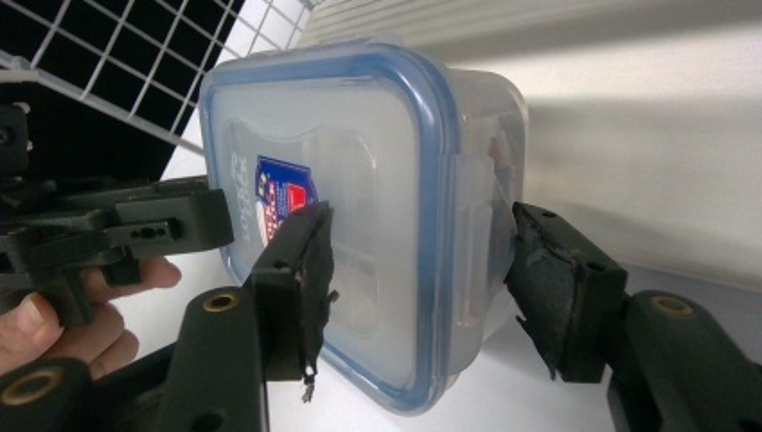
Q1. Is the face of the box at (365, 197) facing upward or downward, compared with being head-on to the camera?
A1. Down.

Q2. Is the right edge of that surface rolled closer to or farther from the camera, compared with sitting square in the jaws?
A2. Closer.

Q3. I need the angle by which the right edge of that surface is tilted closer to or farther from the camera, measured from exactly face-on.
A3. 48° closer.

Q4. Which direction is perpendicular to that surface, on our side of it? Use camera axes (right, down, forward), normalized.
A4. (-0.71, 0.18, -0.68)

